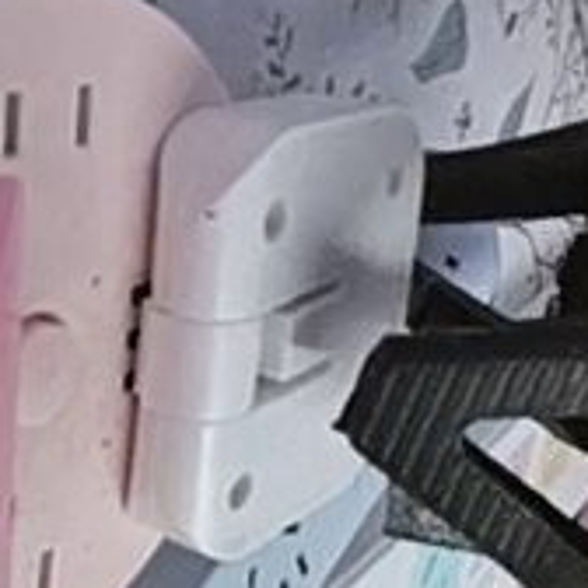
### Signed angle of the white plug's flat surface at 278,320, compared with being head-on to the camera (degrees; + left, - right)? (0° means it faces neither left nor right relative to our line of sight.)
-58

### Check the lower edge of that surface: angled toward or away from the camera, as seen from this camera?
away from the camera

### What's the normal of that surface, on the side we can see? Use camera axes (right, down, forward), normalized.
x=0.82, y=0.27, z=-0.50

